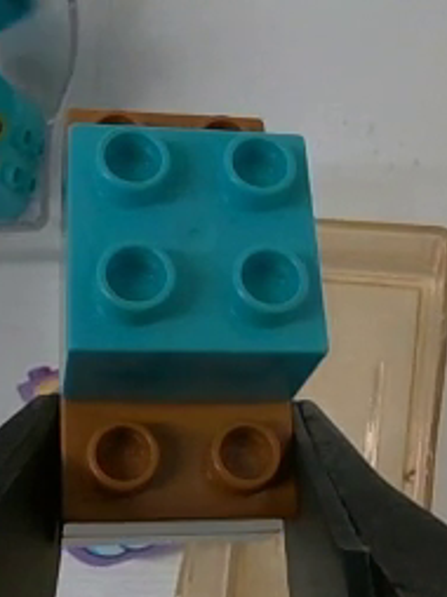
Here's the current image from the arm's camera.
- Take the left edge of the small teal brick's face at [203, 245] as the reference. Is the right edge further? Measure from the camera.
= Yes.
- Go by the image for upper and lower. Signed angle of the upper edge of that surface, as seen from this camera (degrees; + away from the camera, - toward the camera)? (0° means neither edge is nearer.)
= 28
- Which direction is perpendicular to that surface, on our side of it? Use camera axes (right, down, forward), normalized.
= (0.17, -0.42, -0.89)
